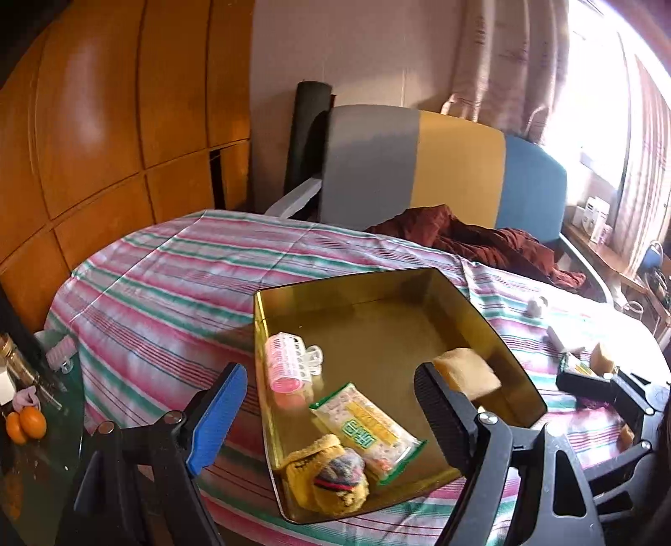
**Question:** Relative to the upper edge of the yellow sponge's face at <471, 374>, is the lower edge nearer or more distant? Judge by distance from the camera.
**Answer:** nearer

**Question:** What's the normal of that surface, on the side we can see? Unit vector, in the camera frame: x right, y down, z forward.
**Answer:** (0.03, -0.86, -0.50)

